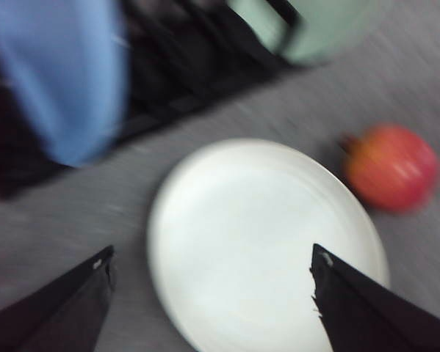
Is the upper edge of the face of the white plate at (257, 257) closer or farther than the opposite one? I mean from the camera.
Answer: Farther.
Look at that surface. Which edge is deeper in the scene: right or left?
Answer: The right edge.
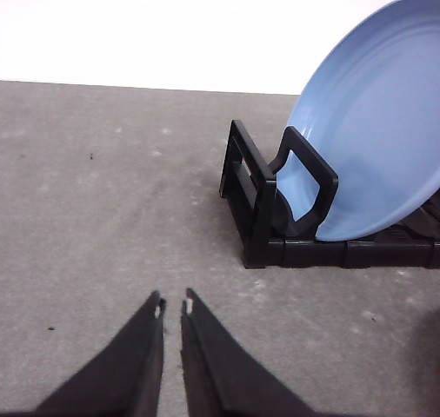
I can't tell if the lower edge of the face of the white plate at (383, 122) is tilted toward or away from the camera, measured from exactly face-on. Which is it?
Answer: Toward the camera.
